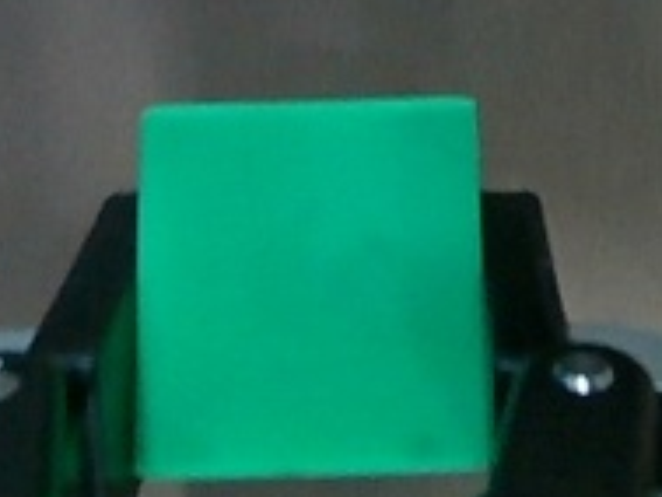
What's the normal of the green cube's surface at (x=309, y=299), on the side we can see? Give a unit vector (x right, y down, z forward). (-0.14, 0.00, -0.99)
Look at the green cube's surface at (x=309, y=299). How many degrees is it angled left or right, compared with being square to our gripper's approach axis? 6 degrees left
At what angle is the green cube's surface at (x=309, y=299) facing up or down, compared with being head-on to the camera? 2 degrees down
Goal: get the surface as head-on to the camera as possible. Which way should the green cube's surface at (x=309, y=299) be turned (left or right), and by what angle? turn it 9 degrees right
